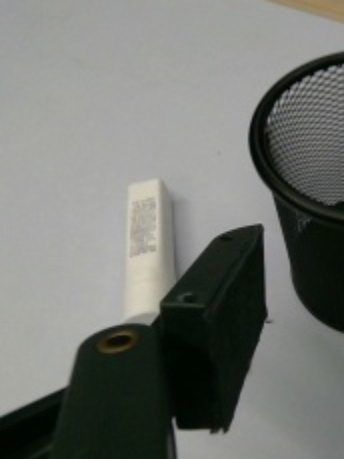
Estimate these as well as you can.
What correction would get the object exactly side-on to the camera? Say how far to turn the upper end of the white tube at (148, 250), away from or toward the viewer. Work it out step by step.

Ends: upper (152, 180); lower (145, 322)
Axis, lower to upper (right, down, forward): x=0.00, y=-0.75, z=0.66
Result: Turn it toward the viewer by 39°

